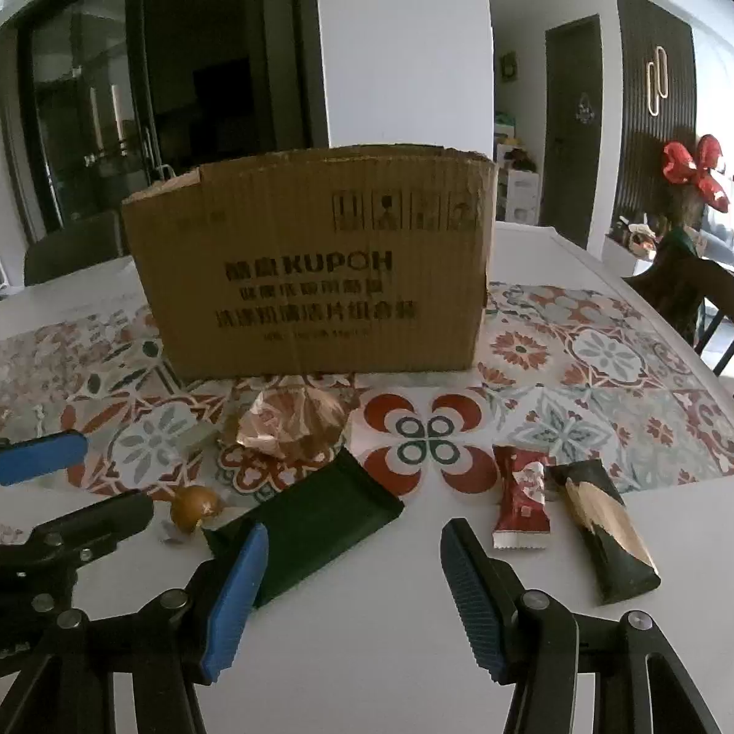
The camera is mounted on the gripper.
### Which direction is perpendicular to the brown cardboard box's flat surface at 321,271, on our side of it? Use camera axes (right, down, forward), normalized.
(-0.01, 0.62, -0.79)

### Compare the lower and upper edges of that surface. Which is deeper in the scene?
Lower.

